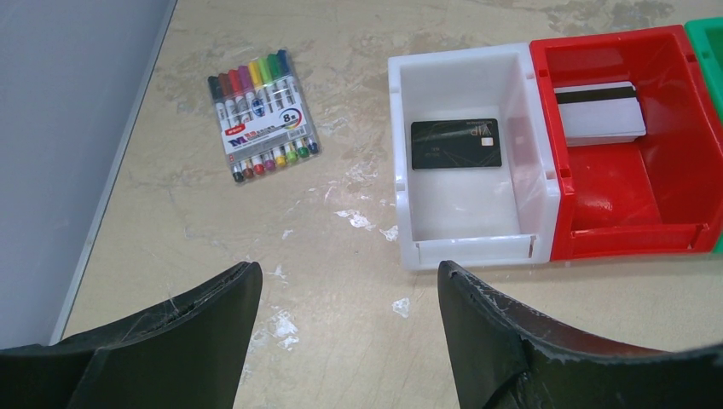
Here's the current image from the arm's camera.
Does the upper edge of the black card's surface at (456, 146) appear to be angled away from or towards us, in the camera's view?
away
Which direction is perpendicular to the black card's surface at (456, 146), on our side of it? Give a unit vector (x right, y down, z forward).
(-0.16, -0.29, -0.94)
